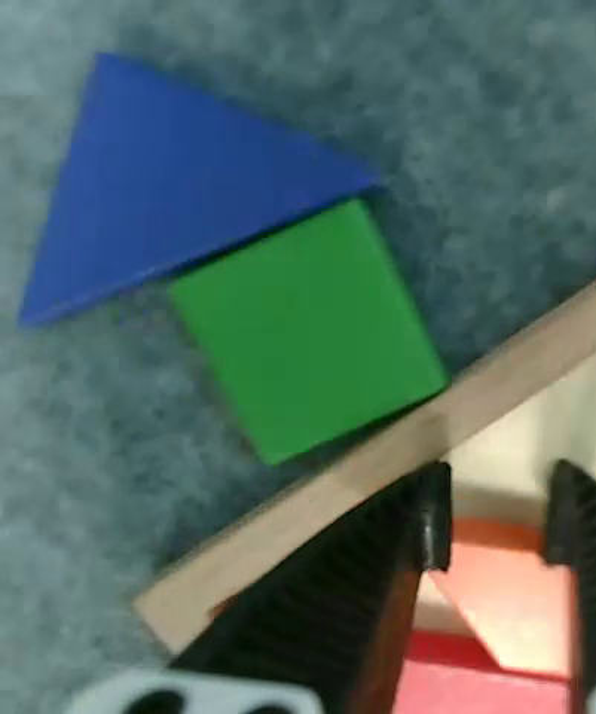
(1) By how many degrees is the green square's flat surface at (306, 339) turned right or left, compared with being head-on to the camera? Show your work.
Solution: Normal (right, down, forward): x=-0.23, y=0.20, z=-0.95
Result: Left by 13 degrees
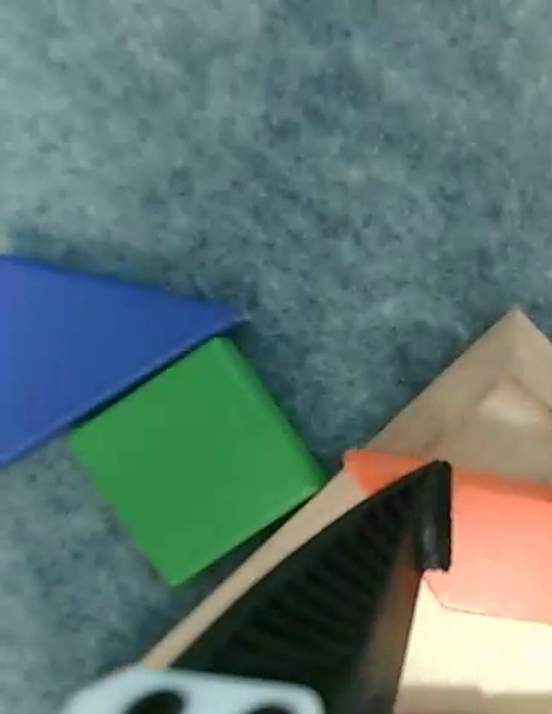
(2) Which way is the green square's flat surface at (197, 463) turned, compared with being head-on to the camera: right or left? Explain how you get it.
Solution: Normal (right, down, forward): x=-0.27, y=0.06, z=-0.96
Result: Left
